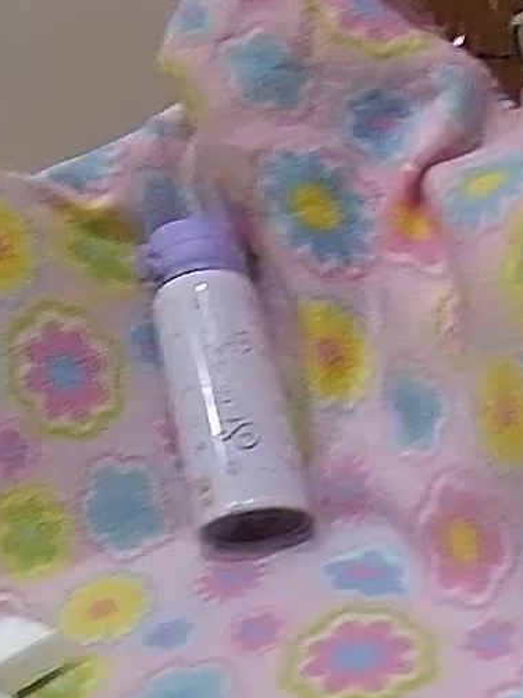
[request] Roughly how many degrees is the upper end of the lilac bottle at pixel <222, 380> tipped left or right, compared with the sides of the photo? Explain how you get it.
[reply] Ends: upper <175, 213>; lower <262, 550>
Result: 14° left
